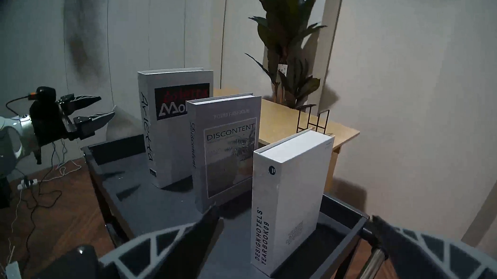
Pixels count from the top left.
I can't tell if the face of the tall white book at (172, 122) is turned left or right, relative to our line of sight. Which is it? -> Right.
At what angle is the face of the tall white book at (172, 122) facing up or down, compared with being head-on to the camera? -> Down by 19°.
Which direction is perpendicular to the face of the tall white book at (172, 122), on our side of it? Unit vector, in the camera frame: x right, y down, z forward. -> [0.72, 0.33, -0.60]
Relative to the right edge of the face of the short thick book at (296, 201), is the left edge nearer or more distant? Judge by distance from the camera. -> Nearer.
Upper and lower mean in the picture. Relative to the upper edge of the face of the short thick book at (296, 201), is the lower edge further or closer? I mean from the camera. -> Further.
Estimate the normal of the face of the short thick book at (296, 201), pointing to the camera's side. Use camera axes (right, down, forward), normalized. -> [0.69, 0.30, -0.66]
